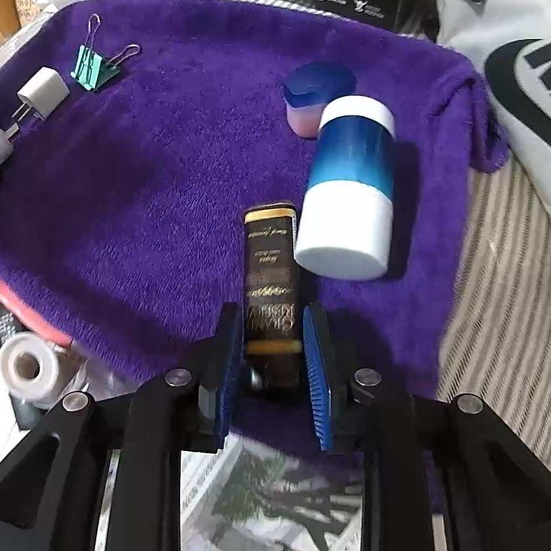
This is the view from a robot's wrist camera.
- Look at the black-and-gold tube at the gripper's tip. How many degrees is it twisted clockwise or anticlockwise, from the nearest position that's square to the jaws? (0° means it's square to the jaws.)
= 2 deg anticlockwise
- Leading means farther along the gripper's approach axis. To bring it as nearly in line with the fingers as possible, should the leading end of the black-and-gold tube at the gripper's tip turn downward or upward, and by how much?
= turn it 49 deg down
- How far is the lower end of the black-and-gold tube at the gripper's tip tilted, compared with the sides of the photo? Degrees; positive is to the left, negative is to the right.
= -2
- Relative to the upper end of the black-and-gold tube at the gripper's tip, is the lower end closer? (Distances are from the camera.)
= yes
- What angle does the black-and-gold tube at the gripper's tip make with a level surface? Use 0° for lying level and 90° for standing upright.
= 1 deg
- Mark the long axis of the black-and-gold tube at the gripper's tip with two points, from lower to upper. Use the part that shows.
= (x=275, y=393) and (x=270, y=203)
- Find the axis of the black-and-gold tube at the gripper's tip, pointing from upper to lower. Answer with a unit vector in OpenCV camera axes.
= [0.03, 0.95, -0.30]
